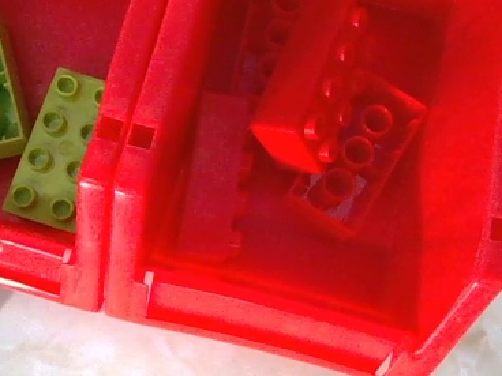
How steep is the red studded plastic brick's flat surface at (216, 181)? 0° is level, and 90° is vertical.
3°
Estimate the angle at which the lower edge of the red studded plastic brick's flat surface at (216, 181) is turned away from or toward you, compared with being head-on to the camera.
11° toward
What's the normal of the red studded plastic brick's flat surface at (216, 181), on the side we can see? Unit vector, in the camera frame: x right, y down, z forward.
x=0.15, y=-0.17, z=-0.97
